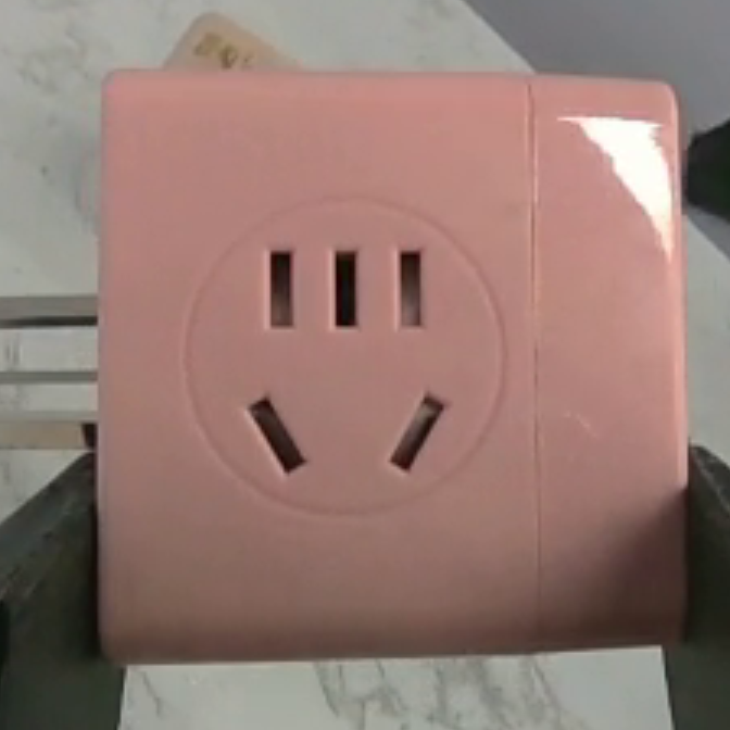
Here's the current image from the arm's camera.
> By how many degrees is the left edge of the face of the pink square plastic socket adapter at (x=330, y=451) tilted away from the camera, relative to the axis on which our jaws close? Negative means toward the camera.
-6
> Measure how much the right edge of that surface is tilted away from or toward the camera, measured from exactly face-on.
away by 1 deg
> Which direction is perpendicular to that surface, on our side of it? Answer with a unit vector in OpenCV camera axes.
x=0.05, y=-0.07, z=-1.00
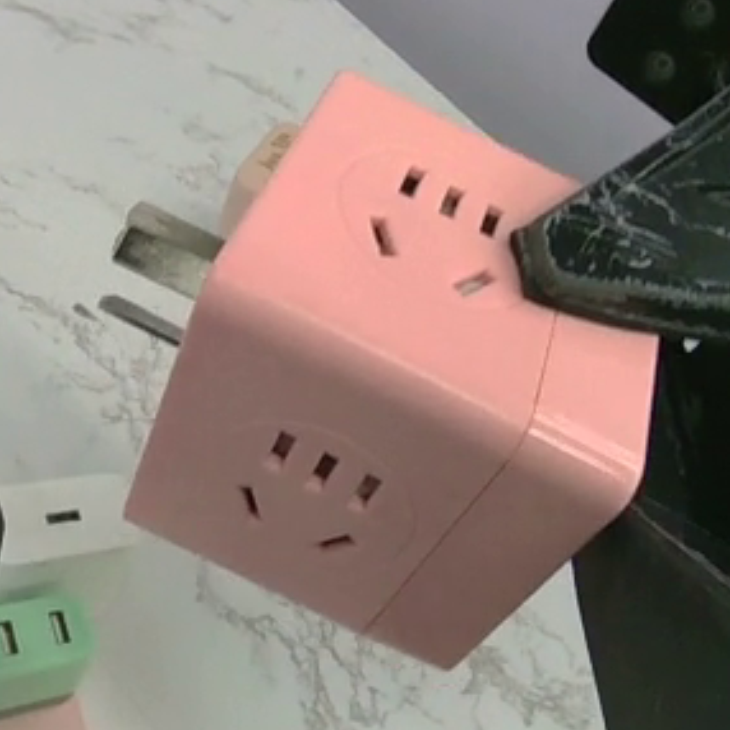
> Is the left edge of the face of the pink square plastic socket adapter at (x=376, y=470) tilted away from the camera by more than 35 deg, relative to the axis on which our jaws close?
no
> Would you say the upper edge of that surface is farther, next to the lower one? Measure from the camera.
no
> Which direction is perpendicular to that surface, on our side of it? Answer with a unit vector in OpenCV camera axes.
x=-0.25, y=0.62, z=-0.74
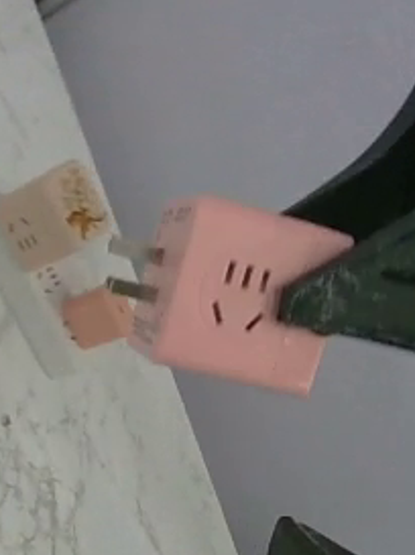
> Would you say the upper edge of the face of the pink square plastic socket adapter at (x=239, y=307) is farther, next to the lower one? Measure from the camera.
no
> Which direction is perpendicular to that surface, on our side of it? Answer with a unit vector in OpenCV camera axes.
x=0.23, y=0.11, z=-0.97
